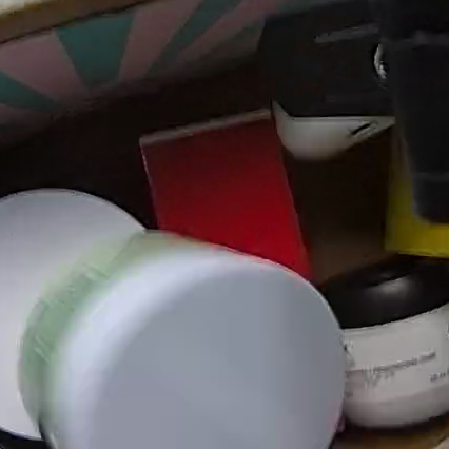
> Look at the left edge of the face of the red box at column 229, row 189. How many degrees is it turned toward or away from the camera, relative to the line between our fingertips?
8 degrees toward the camera
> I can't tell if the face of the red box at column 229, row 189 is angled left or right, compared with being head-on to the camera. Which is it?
right
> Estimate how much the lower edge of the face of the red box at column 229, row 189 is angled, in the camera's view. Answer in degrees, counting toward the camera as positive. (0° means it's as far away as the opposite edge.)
4
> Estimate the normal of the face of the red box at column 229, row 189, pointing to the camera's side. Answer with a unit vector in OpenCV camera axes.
x=0.20, y=-0.01, z=-0.98
